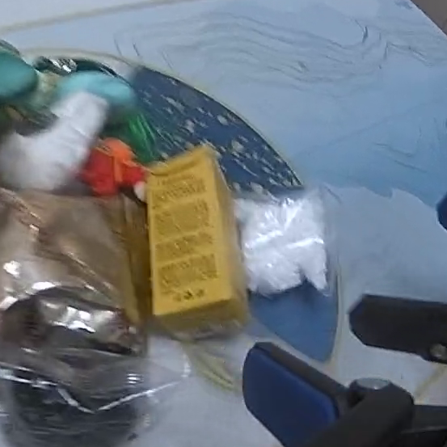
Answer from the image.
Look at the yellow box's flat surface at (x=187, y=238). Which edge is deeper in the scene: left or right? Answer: Left
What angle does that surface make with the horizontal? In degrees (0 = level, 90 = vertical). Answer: 39 deg
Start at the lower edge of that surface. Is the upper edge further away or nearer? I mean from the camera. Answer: Further away
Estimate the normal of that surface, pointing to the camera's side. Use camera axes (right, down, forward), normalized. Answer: x=-0.27, y=-0.51, z=-0.82
